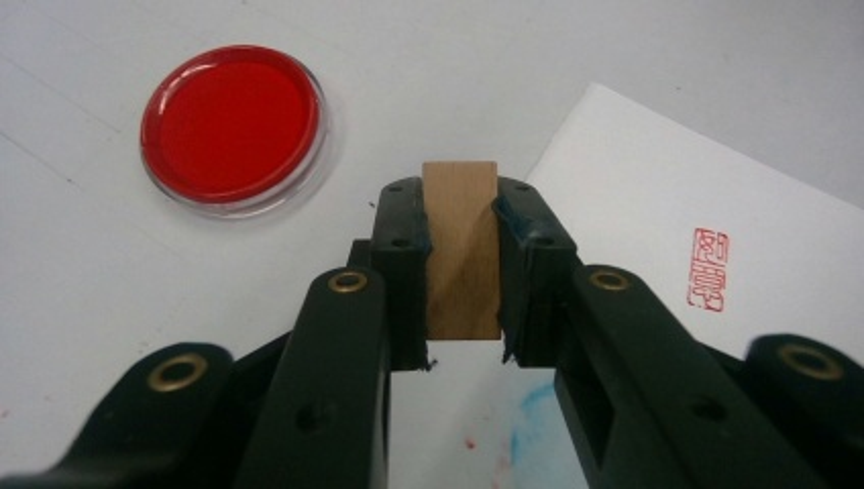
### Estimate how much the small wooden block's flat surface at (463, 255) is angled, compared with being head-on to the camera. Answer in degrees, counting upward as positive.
-2

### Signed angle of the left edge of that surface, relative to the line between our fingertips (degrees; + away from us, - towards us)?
-1

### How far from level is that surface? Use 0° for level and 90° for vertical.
19 degrees

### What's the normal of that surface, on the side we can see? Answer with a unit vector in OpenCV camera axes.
x=0.02, y=0.00, z=-1.00

